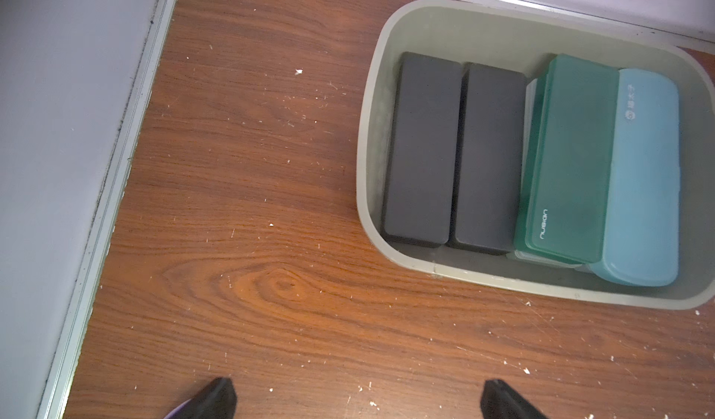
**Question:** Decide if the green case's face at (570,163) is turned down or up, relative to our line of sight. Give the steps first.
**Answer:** Normal (right, down, forward): x=0.05, y=-0.23, z=-0.97
Result: Up

